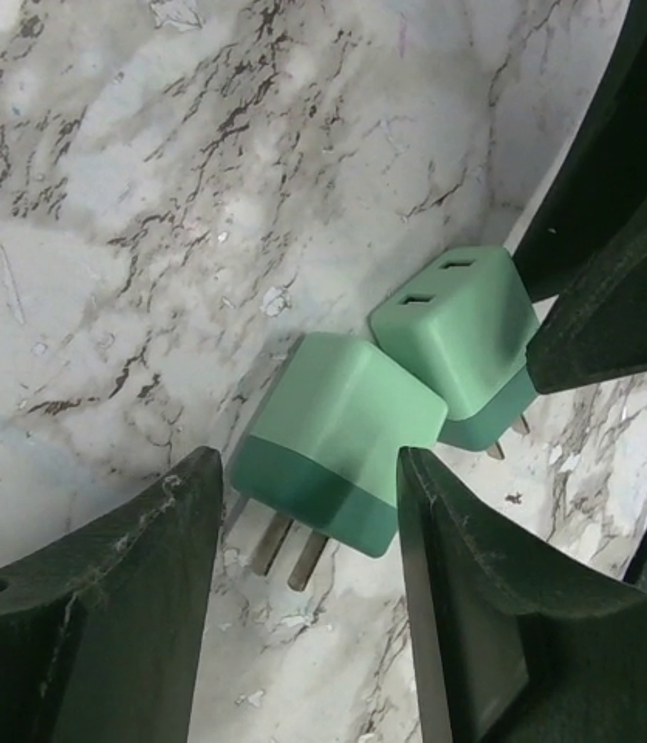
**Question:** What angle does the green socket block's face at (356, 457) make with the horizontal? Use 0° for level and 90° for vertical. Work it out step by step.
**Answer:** Normal (right, down, forward): (0.56, 0.08, -0.83)
Up: (0.56, 0.13, -0.82)
Result: 3 degrees

